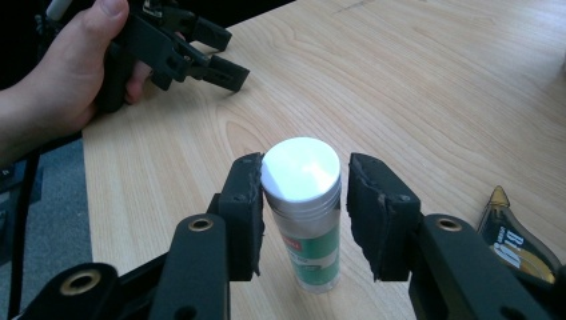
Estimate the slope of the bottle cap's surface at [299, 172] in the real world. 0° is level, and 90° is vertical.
2 degrees
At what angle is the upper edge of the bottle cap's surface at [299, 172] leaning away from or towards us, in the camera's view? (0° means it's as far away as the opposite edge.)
away by 36 degrees
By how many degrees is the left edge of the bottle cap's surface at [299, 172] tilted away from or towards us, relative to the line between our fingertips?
away by 8 degrees
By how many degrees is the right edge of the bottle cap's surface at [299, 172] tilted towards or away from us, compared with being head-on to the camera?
towards by 6 degrees
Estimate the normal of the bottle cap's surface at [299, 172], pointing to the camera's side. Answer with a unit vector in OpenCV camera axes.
x=-0.13, y=-0.62, z=-0.78
